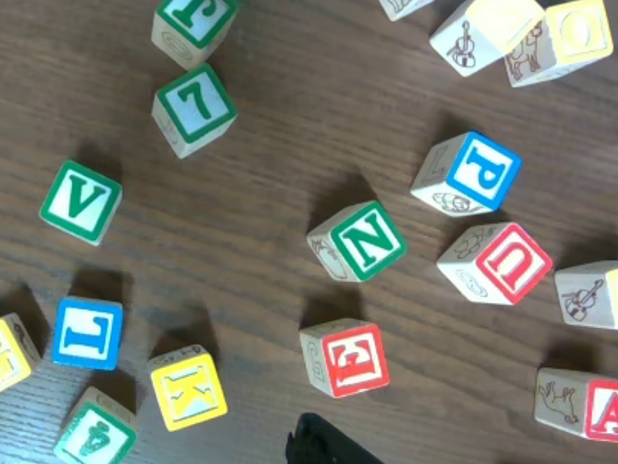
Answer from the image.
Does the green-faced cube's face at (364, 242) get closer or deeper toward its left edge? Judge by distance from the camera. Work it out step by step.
Normal (right, down, forward): x=0.35, y=-0.08, z=-0.93
Result: Closer.
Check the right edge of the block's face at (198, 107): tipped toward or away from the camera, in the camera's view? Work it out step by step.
Normal (right, down, forward): x=0.34, y=-0.08, z=-0.94
Result: Away.
